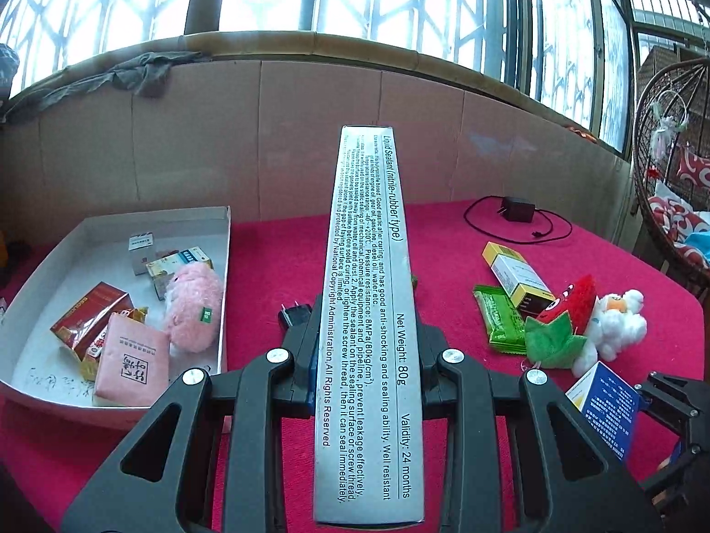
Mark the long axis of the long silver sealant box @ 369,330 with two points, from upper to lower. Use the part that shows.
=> 367,125 and 369,528
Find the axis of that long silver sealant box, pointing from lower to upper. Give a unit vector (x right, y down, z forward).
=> x=0.02, y=-0.84, z=0.54
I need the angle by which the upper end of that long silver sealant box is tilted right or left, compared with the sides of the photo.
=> 0 degrees
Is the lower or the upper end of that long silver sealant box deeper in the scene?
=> upper
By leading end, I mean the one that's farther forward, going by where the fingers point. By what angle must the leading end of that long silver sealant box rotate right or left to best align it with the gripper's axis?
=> 0 degrees
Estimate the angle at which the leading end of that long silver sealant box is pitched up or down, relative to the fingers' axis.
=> up by 36 degrees
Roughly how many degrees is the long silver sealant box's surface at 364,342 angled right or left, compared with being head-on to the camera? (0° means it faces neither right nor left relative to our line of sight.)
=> left by 2 degrees
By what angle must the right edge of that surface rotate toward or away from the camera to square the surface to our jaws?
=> turn it away from the camera by 3 degrees
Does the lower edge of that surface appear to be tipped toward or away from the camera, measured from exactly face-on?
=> toward
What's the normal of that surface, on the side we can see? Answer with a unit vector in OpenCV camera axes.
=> x=-0.07, y=-0.54, z=-0.84
